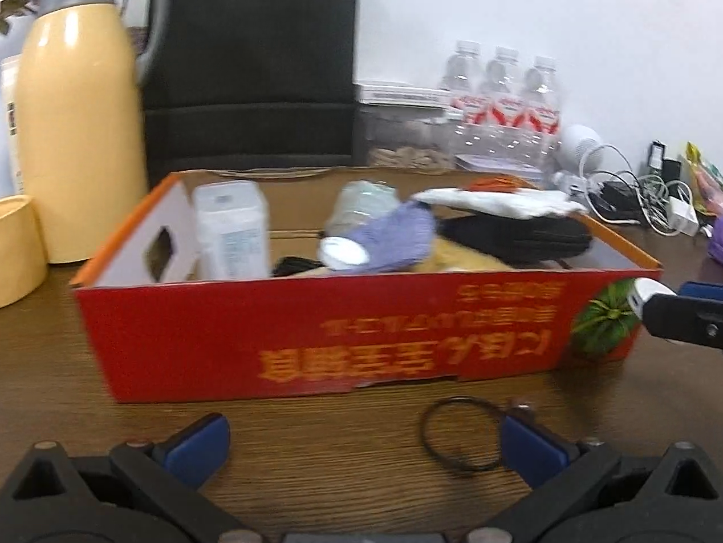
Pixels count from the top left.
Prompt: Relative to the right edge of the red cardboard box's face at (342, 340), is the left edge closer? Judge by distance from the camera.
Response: yes

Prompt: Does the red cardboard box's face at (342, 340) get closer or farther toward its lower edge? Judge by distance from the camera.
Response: farther

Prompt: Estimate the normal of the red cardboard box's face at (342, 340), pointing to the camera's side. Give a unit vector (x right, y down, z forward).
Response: (0.17, 0.48, -0.86)

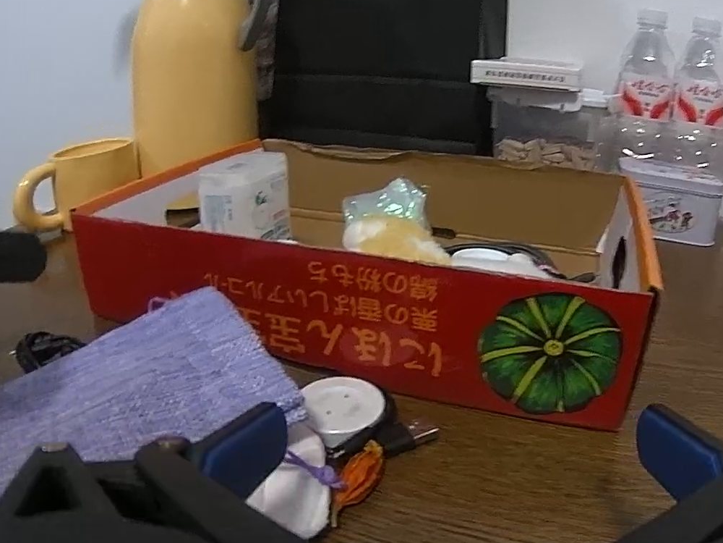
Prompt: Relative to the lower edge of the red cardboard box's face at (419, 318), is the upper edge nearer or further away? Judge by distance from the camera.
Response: nearer

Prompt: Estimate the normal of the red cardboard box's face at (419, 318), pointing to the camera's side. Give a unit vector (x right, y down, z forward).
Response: (-0.39, 0.41, -0.82)

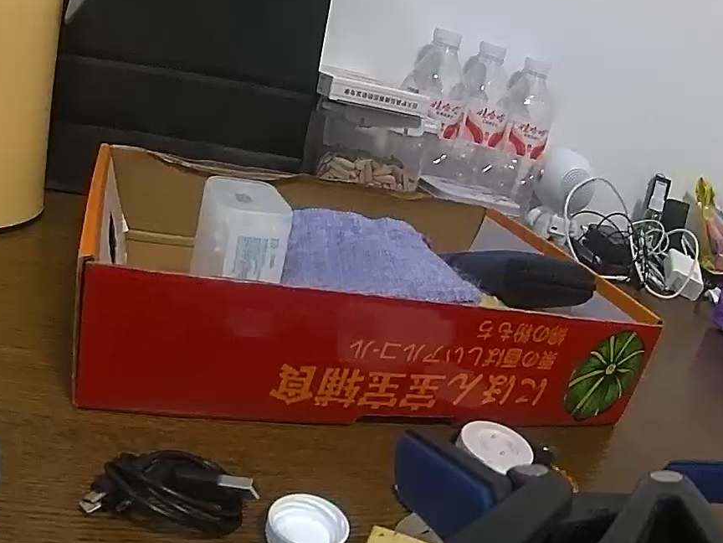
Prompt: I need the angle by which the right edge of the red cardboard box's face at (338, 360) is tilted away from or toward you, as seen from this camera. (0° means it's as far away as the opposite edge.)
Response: 20 degrees away

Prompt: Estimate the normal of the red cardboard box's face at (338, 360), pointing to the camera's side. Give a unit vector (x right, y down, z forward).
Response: (0.33, 0.43, -0.84)

